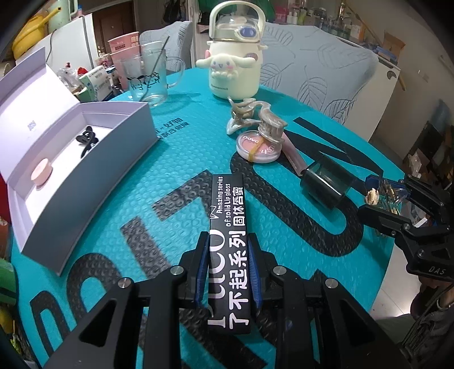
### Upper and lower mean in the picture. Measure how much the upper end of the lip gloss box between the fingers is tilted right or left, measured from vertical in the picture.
Left by 1°

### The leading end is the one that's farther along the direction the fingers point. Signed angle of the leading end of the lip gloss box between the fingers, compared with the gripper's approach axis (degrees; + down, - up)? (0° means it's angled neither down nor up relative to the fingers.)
-39

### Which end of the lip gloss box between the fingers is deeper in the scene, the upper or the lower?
The upper end

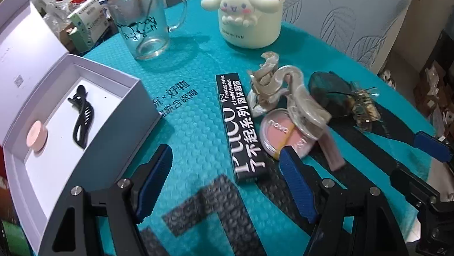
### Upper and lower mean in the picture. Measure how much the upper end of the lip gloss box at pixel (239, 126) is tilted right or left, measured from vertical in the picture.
Left by 15°

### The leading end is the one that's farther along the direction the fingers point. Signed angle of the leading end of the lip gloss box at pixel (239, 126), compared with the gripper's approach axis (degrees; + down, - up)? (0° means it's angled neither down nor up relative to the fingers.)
-36

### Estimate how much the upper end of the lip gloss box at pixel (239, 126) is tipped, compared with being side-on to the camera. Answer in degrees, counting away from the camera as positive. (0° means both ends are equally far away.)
32

